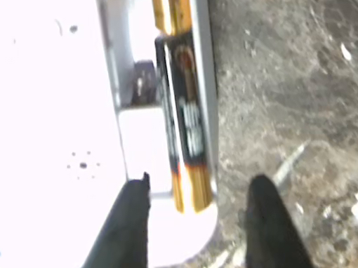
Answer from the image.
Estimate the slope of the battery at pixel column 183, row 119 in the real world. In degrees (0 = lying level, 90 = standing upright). 5°
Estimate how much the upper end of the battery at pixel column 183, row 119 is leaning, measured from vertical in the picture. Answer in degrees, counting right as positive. -7
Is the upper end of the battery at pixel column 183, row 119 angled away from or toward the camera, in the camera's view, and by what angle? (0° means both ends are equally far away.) toward the camera by 29°
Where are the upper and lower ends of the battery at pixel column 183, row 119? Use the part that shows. column 173, row 34 and column 195, row 213
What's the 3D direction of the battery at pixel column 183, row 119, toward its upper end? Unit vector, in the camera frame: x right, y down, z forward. x=-0.13, y=-0.86, z=-0.50
